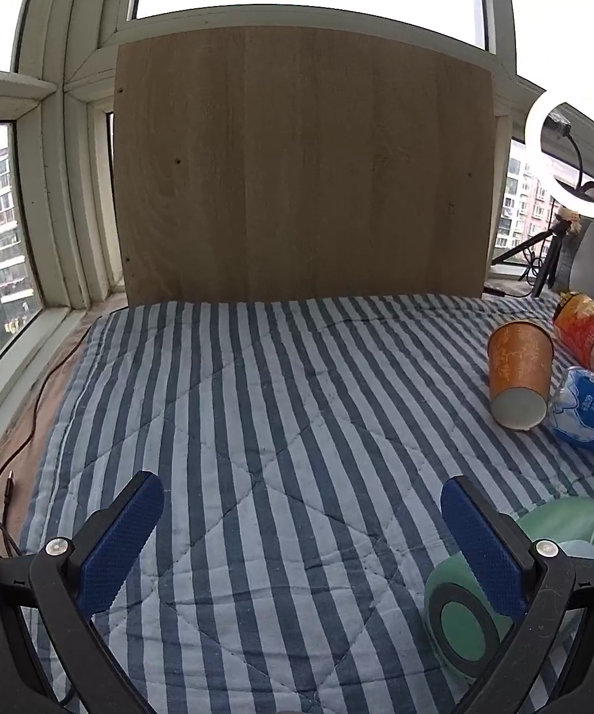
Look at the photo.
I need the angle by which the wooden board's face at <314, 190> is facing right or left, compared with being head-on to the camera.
right by 12°
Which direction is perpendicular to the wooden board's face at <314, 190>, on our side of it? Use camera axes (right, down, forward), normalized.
(0.15, 0.44, -0.88)
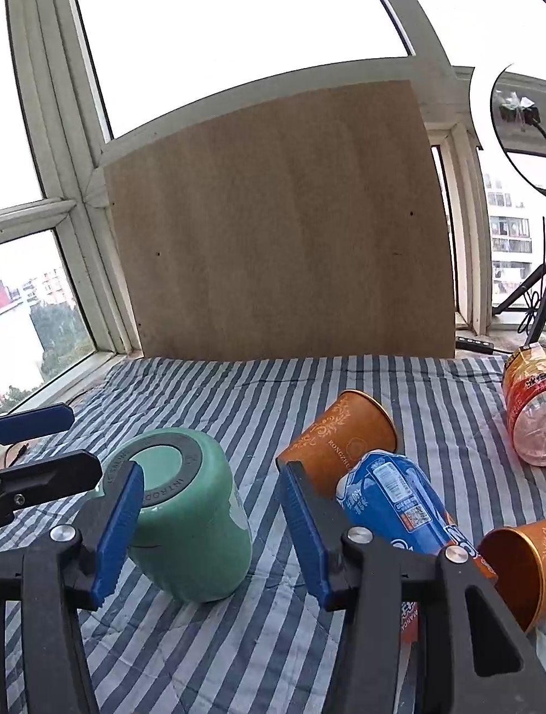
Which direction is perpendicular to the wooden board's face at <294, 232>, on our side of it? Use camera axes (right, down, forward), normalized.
(-0.30, 0.32, -0.90)
